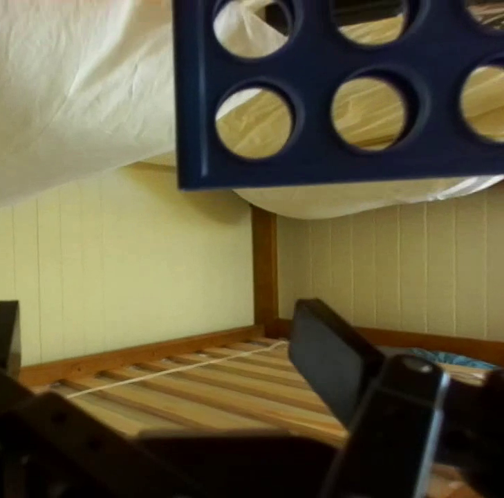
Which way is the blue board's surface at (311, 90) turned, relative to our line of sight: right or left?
right

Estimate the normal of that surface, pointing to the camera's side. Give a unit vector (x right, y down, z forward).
[0.14, 0.07, -0.99]

